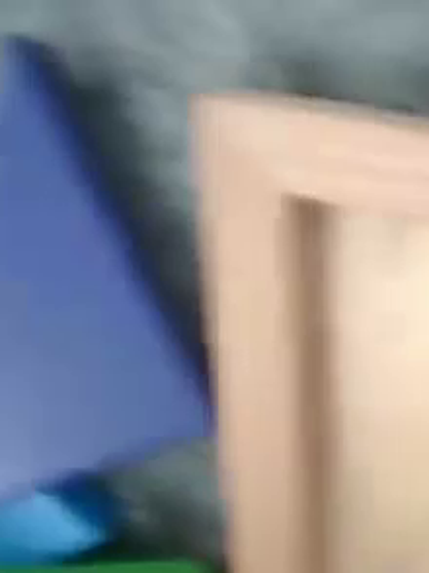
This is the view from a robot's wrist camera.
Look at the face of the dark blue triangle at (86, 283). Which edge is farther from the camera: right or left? left
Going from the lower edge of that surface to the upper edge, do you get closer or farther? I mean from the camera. closer
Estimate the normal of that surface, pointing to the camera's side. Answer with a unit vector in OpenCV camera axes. [-0.18, 0.18, -0.97]
